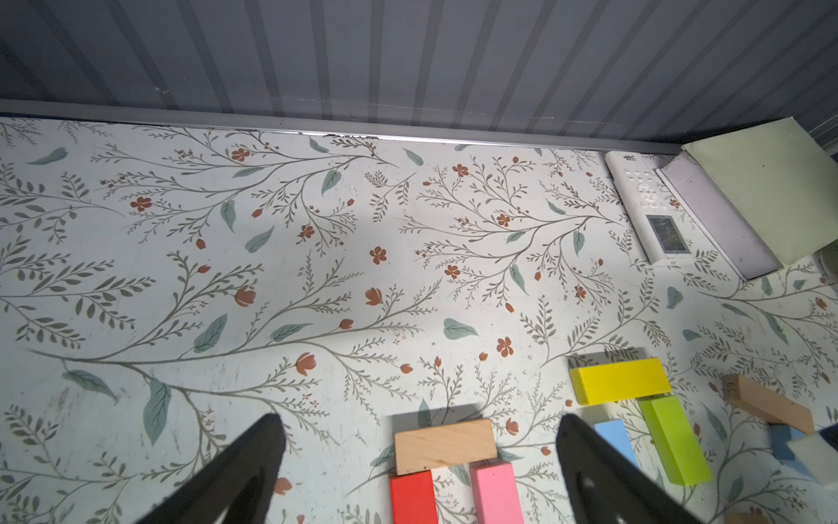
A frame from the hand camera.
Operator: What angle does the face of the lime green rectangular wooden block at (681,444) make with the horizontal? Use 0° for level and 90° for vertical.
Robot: 1°.
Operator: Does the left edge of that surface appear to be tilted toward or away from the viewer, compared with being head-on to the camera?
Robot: Toward the viewer.
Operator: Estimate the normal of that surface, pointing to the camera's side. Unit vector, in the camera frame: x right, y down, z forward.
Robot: [0.17, -0.44, -0.88]
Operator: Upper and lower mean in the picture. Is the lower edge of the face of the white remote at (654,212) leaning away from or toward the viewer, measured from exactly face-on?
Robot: Toward the viewer.
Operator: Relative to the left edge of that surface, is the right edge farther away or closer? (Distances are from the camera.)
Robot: Farther away.
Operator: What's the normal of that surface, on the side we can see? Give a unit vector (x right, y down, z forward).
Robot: [0.18, -0.43, -0.88]
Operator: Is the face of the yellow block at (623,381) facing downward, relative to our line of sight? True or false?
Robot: False.
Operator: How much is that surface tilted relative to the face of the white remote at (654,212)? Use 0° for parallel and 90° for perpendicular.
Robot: 1°.
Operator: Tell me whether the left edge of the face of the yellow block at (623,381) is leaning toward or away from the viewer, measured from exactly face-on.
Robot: Toward the viewer.
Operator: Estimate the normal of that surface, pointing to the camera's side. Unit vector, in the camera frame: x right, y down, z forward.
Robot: [0.18, -0.42, -0.89]
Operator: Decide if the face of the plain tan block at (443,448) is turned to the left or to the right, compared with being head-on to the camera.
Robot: To the right.
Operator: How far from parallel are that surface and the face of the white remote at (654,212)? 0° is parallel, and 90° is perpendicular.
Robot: 2°.
